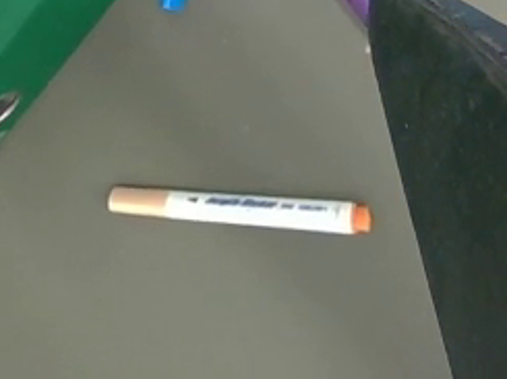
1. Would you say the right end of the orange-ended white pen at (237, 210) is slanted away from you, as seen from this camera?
no
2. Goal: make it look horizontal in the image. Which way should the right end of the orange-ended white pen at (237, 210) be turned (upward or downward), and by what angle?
turn it 4 deg up
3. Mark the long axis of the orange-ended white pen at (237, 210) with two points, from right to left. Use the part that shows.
(371, 220) and (108, 199)
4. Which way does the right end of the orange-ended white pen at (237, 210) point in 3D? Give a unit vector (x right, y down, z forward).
[0.96, 0.04, -0.28]
